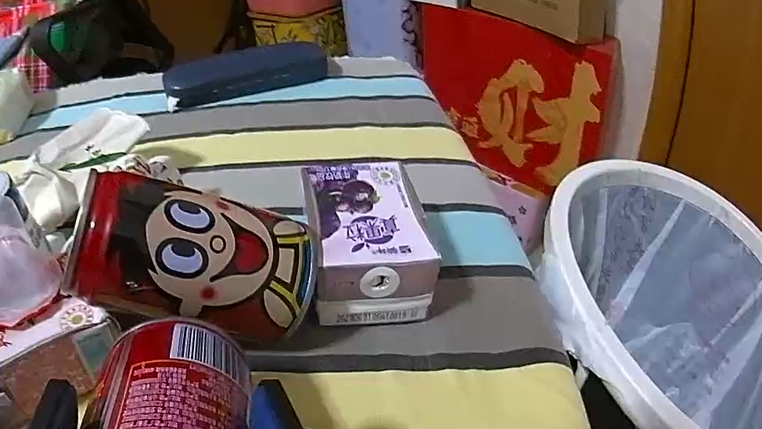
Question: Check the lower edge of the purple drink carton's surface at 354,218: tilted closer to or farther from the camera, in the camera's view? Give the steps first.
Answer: Normal (right, down, forward): [0.12, -0.79, -0.60]
Result: closer

